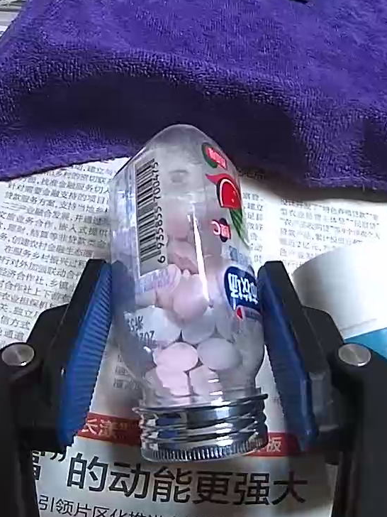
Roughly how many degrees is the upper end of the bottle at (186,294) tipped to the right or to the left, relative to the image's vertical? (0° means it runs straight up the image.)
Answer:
To the left by 6°
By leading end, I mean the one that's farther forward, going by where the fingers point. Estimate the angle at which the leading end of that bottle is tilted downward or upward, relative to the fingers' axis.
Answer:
Upward by 54°
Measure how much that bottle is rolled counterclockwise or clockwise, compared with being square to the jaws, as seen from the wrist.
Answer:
Counterclockwise by 8°
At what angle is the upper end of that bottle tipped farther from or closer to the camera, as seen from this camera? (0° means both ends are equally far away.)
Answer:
Farther from the camera by 4°
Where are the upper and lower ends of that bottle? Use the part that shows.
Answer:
(168,126) and (204,460)
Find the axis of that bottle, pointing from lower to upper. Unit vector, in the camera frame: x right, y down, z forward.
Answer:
[-0.11, -0.98, 0.14]
